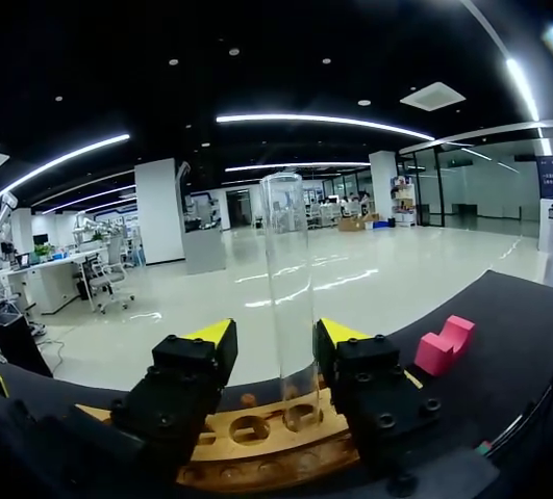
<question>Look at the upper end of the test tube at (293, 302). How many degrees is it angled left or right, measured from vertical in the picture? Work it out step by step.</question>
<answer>Ends: upper (281, 172); lower (304, 430)
Result: 5° left</answer>
